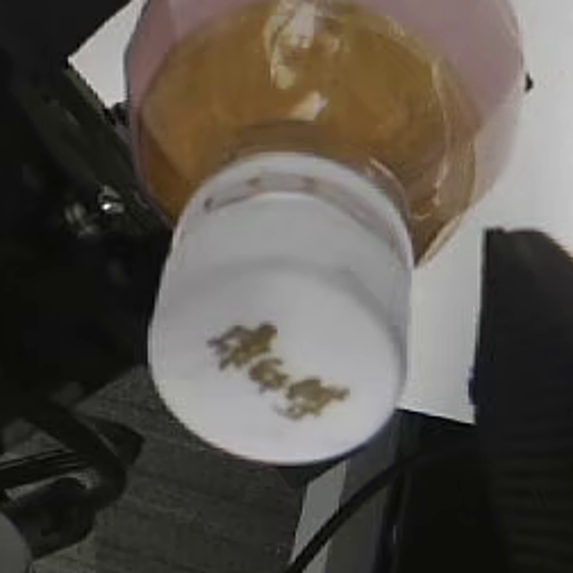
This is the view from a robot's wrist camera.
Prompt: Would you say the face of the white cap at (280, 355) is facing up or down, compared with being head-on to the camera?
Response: down

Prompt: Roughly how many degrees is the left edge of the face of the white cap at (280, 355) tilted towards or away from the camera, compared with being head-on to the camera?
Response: 11 deg away from the camera

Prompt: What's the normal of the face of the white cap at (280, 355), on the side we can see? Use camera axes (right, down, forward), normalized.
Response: x=-0.17, y=0.38, z=-0.91

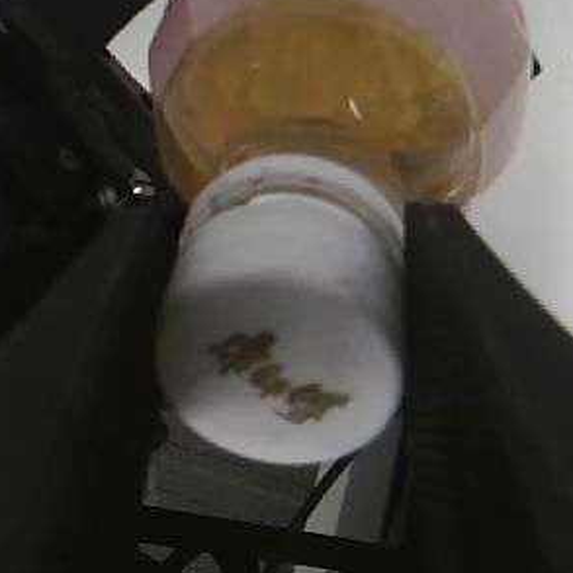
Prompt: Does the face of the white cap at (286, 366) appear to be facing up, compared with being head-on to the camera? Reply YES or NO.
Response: NO

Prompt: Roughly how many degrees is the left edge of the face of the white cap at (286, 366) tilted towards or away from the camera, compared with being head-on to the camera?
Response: 8 deg away from the camera

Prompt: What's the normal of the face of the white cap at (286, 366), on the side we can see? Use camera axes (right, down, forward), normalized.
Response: x=-0.10, y=0.59, z=-0.80

